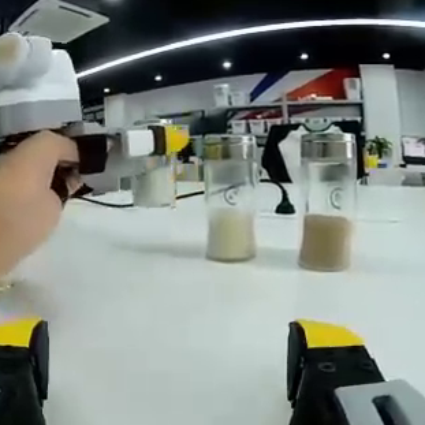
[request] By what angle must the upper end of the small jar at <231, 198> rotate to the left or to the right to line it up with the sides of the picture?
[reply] turn it 1 degree right
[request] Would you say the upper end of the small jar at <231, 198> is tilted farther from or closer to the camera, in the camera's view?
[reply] closer
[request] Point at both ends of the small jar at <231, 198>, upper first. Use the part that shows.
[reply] <229, 135> and <230, 261>
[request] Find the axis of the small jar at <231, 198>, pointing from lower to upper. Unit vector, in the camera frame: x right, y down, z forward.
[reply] [-0.02, -0.98, -0.19]
